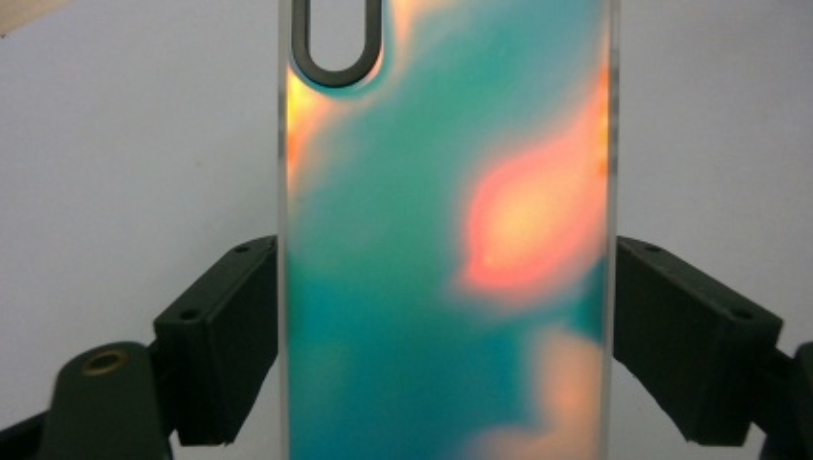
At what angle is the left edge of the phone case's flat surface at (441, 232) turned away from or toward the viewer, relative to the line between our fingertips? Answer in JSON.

{"direction": "none", "degrees": 0}

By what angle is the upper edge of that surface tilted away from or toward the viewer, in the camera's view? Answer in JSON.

{"direction": "toward", "degrees": 3}

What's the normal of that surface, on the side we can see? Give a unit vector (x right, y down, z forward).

x=-0.01, y=0.04, z=-1.00

